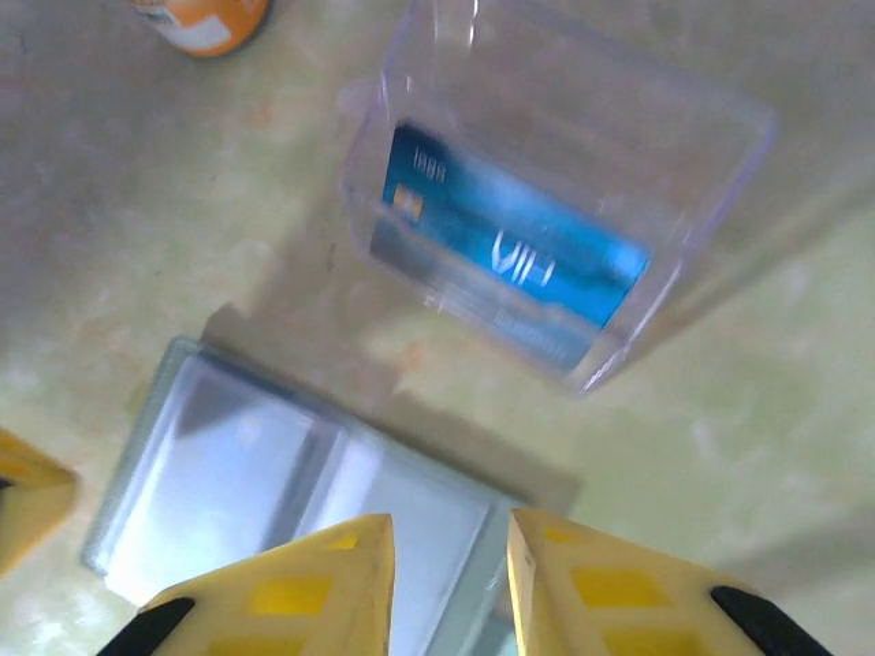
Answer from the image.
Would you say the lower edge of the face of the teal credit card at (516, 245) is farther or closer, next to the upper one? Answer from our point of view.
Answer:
Farther.
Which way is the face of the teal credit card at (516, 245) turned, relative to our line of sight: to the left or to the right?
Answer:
Left.
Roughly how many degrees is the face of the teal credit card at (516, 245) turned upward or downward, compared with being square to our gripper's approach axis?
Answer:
Down by 14 degrees.
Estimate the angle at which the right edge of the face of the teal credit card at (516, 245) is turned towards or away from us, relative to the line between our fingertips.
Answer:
Towards by 30 degrees.
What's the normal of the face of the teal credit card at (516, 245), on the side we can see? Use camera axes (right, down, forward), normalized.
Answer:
[-0.50, 0.55, -0.67]
